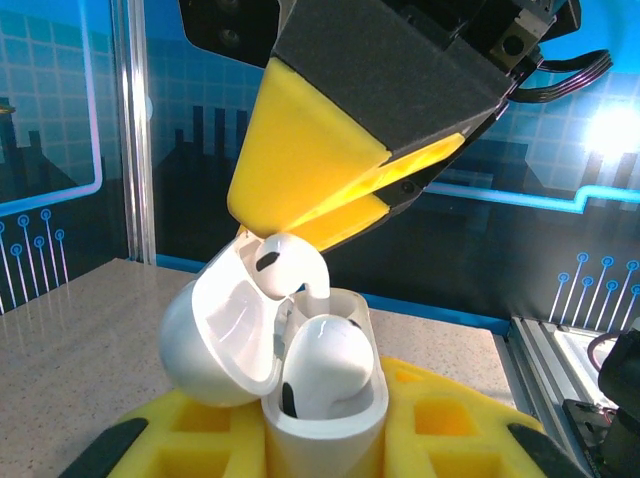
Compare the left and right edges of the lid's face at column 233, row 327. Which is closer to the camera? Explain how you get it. Normal (right, down, forward): (0.79, -0.60, -0.14)
Result: The left edge
